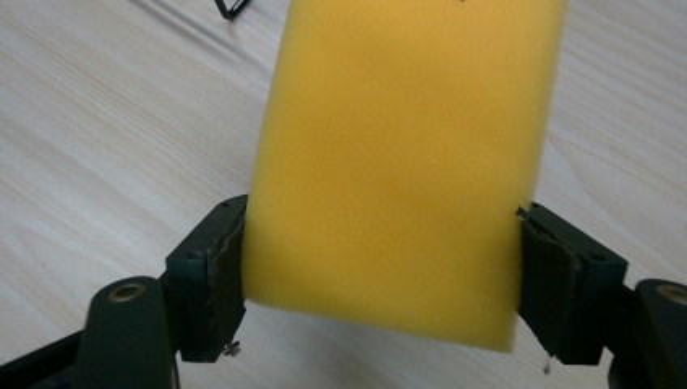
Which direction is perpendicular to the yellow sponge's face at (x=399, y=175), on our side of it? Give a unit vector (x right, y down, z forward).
[-0.01, -0.02, -1.00]

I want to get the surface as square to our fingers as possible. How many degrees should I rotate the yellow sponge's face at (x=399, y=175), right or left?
turn it right by 1 deg

